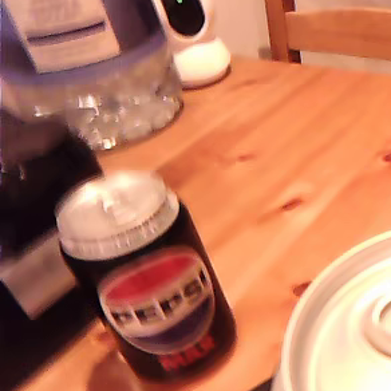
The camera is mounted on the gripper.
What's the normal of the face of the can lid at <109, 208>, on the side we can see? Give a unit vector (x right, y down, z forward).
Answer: [-0.25, -0.79, -0.56]
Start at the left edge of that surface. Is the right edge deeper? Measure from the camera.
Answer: No.
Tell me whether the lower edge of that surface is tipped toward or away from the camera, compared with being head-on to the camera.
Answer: Toward the camera.
